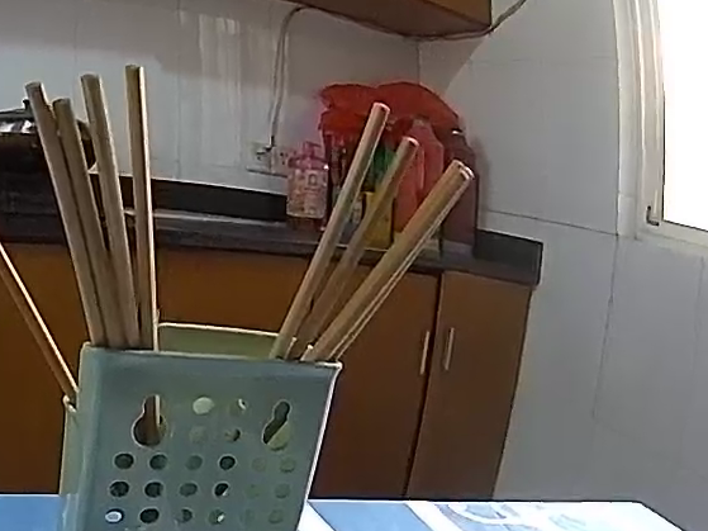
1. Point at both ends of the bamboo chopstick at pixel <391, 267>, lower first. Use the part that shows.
<313, 367> and <465, 165>
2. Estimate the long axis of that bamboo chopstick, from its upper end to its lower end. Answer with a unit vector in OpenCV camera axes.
[-0.62, 0.77, 0.15]
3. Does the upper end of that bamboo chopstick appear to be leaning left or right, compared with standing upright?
right
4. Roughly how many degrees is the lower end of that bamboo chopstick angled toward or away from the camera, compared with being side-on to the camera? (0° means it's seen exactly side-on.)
7° away
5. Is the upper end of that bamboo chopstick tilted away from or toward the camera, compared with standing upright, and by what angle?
5° toward
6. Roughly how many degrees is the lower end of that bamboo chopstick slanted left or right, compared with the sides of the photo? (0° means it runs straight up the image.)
37° left
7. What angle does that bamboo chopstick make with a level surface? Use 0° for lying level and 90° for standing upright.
60°
